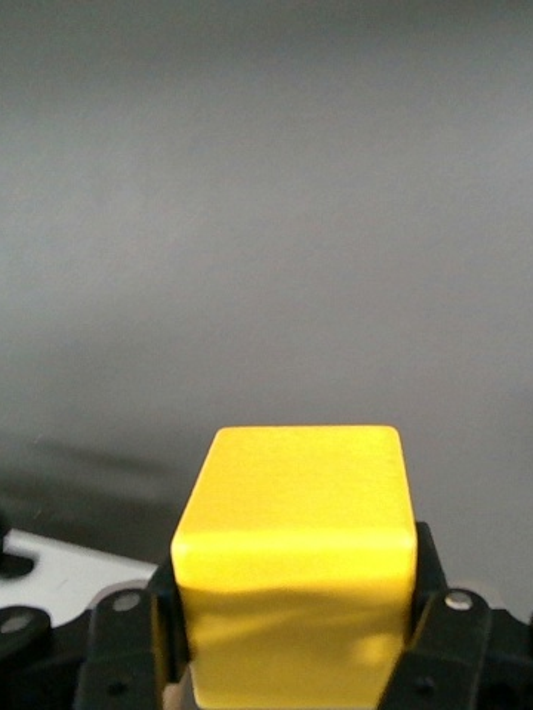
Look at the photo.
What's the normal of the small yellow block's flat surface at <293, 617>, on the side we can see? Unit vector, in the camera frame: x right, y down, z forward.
[-0.13, 0.32, -0.94]
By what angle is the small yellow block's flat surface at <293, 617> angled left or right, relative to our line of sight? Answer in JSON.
{"direction": "left", "degrees": 6}
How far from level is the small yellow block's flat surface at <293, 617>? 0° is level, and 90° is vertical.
9°
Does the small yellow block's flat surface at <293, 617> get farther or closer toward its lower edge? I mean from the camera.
Farther
